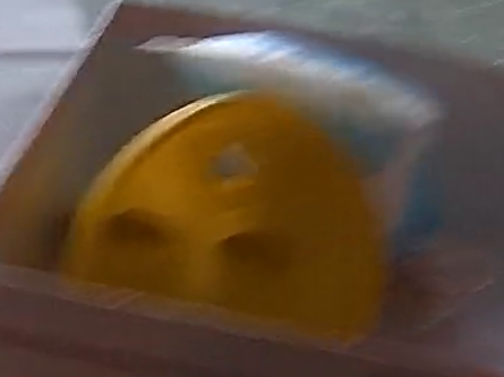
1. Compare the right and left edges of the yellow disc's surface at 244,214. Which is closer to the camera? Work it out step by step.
Normal (right, down, forward): [0.20, 0.09, -0.98]
Result: left
